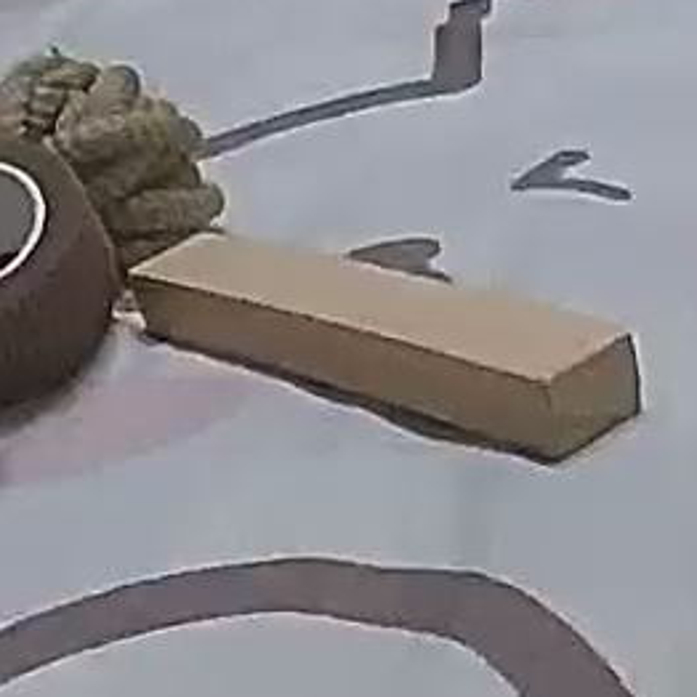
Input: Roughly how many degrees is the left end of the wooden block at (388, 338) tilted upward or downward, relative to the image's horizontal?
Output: Up by 16 deg.
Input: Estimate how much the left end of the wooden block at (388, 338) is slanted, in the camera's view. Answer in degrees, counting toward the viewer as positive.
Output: -47
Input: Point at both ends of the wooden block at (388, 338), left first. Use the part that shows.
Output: (138, 271) and (635, 416)
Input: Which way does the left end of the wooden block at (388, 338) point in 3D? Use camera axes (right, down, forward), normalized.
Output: [-0.66, -0.20, 0.73]
